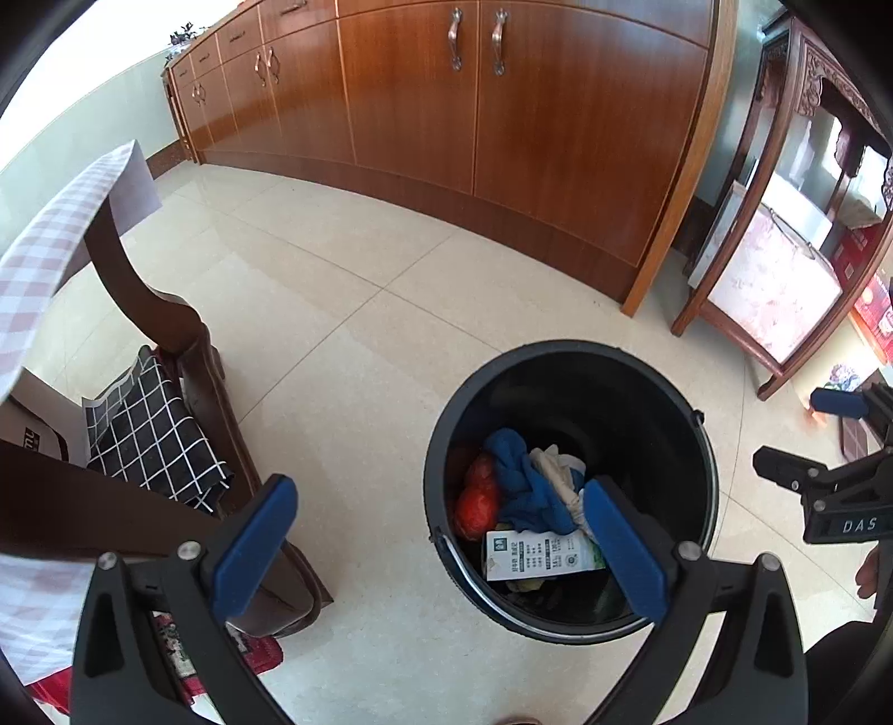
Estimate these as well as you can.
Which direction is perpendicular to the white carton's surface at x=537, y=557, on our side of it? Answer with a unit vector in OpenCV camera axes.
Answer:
x=-0.04, y=-0.52, z=-0.85
